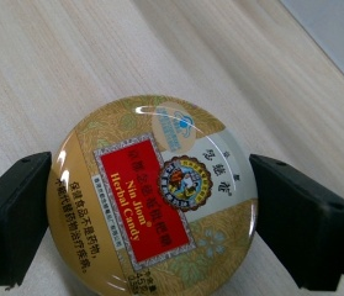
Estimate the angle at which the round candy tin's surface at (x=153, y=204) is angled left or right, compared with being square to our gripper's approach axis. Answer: 0°
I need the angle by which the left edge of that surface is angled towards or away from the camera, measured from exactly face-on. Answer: towards by 7°
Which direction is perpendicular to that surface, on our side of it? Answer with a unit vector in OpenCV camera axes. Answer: (0.19, -0.20, -0.96)
